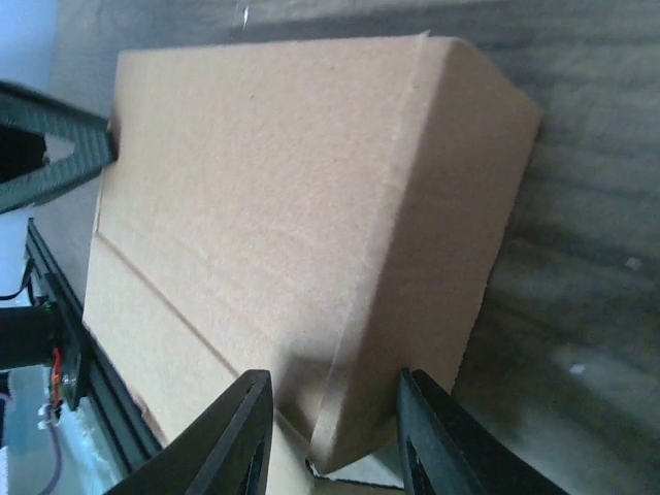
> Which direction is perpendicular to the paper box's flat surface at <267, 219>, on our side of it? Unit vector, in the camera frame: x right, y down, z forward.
(-0.70, -0.03, -0.71)
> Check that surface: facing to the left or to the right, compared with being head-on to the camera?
left
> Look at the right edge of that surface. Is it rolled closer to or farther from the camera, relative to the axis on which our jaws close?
closer
